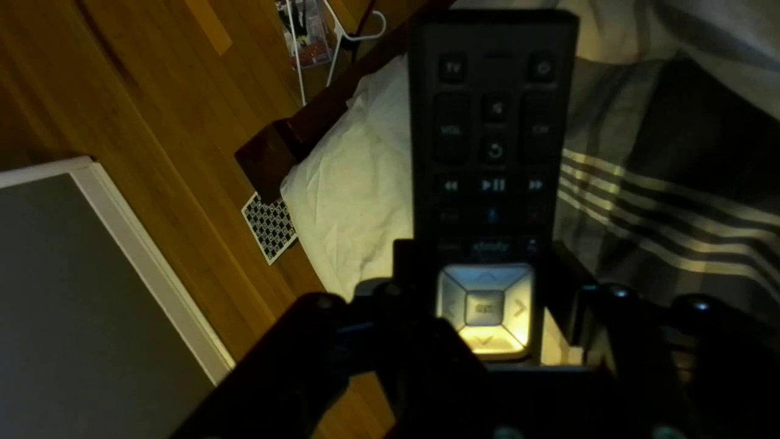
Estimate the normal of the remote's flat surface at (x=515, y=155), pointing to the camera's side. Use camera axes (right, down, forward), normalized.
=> x=-0.03, y=0.33, z=-0.94
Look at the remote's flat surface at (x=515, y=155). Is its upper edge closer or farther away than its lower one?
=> closer
